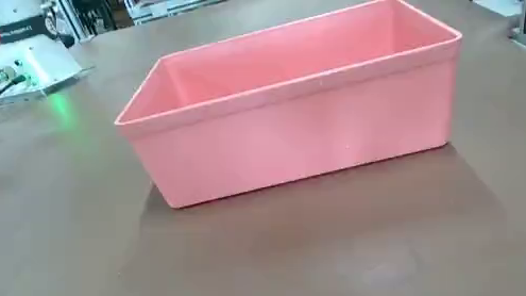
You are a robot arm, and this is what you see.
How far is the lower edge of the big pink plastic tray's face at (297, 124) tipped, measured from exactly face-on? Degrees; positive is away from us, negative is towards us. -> 27
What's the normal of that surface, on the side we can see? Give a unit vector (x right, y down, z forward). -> (0.03, 0.50, -0.86)
